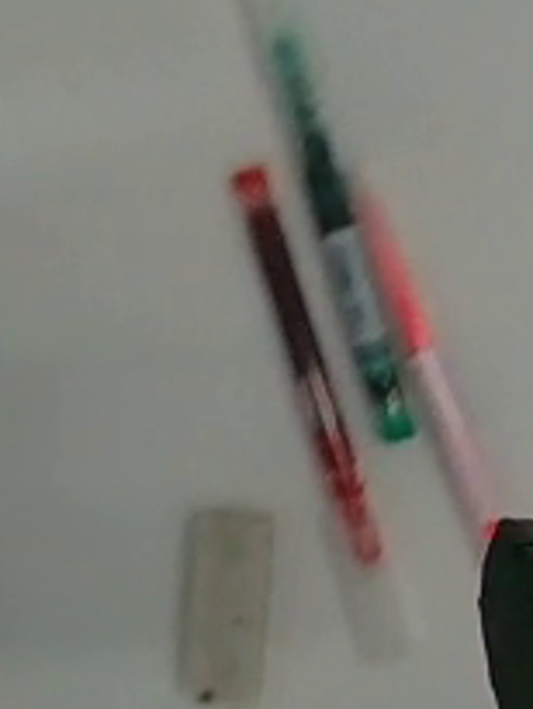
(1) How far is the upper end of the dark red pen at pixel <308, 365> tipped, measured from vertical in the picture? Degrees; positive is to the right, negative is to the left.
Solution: -18
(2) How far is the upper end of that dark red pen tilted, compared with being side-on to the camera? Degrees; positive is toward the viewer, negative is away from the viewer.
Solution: 3
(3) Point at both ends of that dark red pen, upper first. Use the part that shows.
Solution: <245, 167> and <371, 565>
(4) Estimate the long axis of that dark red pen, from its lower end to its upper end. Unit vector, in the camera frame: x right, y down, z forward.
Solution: (-0.30, -0.95, -0.04)
